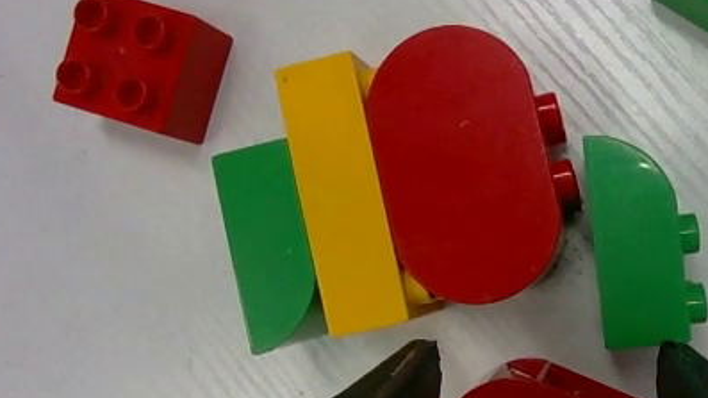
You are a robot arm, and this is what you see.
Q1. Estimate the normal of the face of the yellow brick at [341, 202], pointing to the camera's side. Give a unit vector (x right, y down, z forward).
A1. x=-0.34, y=-0.08, z=-0.94

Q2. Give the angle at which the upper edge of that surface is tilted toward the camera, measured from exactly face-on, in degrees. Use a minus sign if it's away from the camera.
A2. -4

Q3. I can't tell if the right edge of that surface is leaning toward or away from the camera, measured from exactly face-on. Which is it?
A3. toward the camera

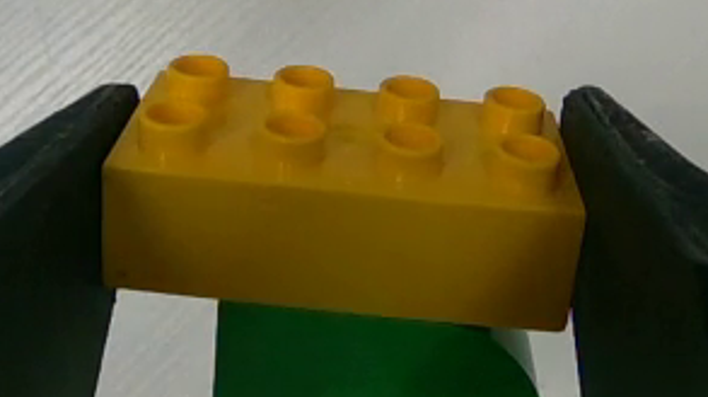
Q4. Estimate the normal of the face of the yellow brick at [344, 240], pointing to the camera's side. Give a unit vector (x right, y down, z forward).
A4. x=-0.07, y=0.50, z=-0.86

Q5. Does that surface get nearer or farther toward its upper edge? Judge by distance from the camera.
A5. nearer

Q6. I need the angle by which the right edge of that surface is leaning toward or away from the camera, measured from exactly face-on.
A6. toward the camera by 5 degrees

